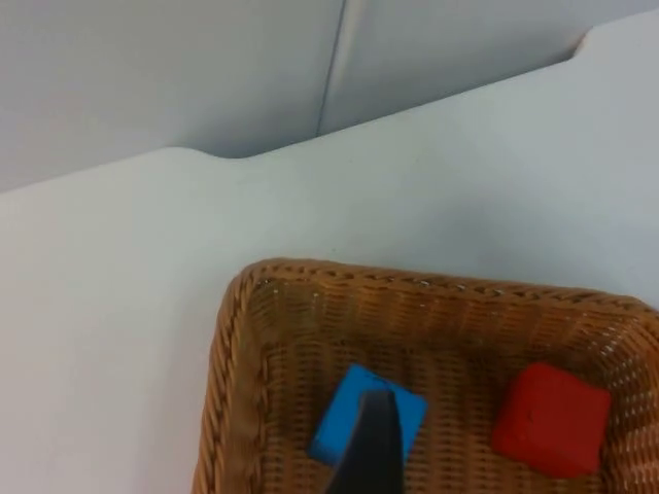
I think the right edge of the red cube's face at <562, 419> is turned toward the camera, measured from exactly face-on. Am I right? Nope.
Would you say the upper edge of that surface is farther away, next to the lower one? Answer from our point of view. Yep.
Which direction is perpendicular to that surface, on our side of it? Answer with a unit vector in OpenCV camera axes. x=0.13, y=-0.43, z=-0.89
